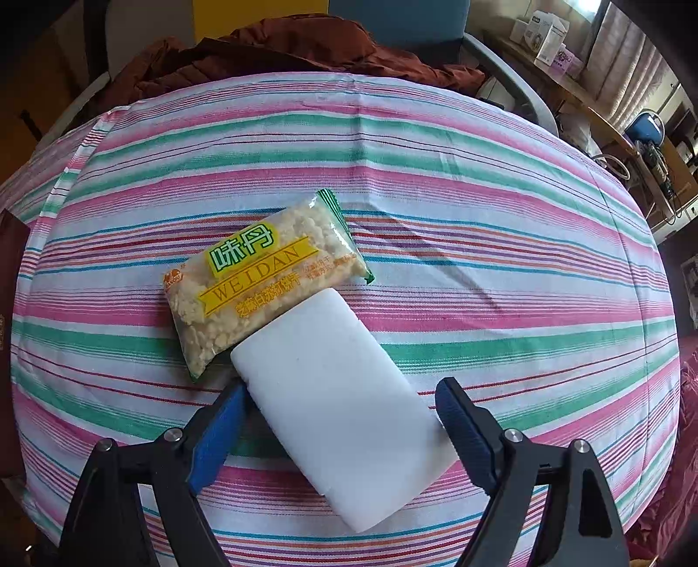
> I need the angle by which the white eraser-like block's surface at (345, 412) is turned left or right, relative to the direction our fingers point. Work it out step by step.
Normal (right, down, forward): x=0.11, y=-0.43, z=-0.90
Fingers: x=-0.02, y=-0.18, z=0.98
Result: 6° right
